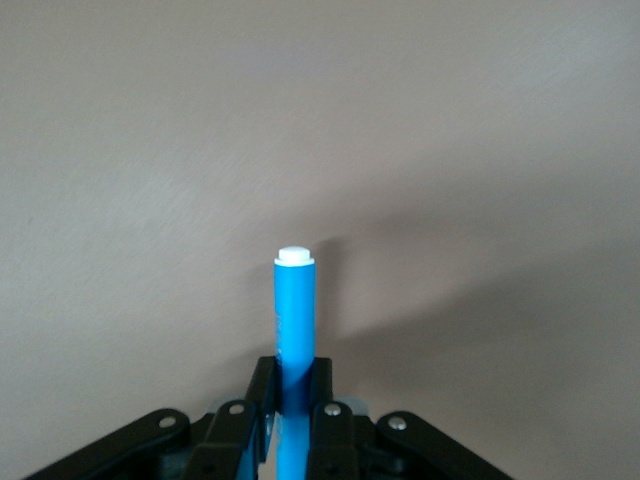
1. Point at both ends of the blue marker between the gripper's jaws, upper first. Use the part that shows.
x=296, y=246 and x=293, y=479
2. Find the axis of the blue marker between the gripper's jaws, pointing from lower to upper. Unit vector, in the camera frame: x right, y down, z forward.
[0.02, -1.00, -0.07]
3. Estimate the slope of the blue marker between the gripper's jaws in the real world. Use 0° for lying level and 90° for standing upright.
1°.
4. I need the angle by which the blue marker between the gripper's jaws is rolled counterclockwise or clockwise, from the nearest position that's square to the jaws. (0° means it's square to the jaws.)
2° clockwise.
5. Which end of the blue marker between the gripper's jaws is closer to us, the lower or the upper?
The upper end.
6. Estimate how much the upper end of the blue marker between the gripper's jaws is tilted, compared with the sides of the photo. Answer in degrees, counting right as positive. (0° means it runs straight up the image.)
1
